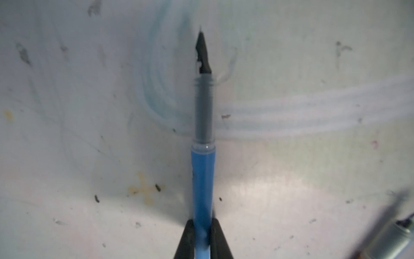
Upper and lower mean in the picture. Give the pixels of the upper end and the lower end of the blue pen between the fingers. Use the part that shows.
(204, 30) and (201, 258)
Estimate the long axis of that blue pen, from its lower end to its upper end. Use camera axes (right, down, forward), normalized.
x=0.01, y=-0.99, z=-0.17
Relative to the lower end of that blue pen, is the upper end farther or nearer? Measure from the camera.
Nearer.
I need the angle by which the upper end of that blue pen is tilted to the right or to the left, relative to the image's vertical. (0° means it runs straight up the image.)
1 degree to the right.
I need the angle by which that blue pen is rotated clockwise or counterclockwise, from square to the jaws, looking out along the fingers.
0 degrees.
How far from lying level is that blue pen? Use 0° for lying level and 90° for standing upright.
8 degrees.
